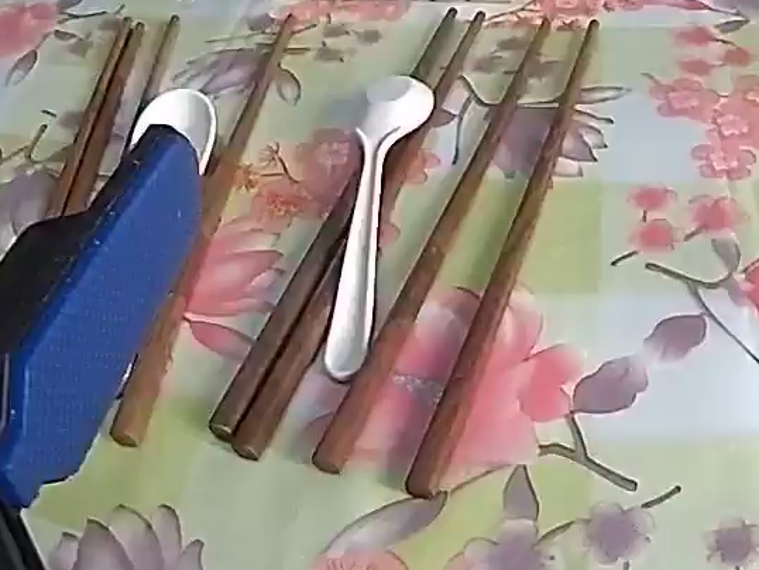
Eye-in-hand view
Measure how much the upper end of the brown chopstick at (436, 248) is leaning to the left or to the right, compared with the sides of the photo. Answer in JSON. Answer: {"direction": "right", "degrees": 27}
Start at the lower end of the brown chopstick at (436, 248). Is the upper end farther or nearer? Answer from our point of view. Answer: farther
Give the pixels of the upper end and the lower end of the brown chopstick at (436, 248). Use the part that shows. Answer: (548, 21) and (322, 469)
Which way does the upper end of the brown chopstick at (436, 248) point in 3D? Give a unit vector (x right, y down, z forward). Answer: (0.39, -0.72, 0.58)
